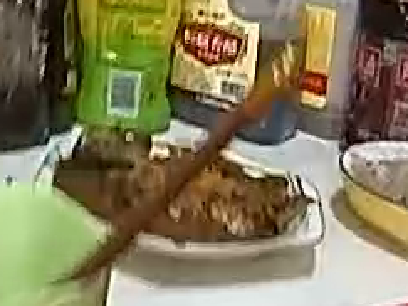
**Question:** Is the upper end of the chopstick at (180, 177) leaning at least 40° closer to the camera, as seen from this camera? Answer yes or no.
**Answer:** No

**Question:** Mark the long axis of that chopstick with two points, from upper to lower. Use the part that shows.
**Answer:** (289, 64) and (67, 288)

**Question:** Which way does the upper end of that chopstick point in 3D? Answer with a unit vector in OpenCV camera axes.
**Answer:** (0.65, -0.64, -0.41)

